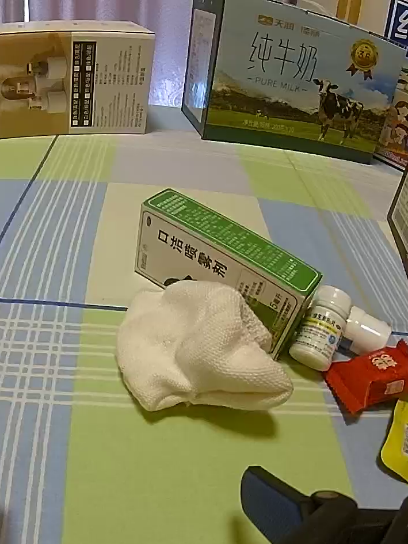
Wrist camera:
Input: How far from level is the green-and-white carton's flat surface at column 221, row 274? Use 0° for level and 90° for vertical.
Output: 89 degrees
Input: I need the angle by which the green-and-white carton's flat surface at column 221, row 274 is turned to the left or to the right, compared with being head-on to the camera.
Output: 35 degrees left
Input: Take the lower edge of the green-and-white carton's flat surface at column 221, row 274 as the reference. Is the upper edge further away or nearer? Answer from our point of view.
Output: nearer
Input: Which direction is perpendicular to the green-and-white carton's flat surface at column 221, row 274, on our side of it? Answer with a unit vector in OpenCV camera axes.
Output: [-0.54, 0.44, -0.72]
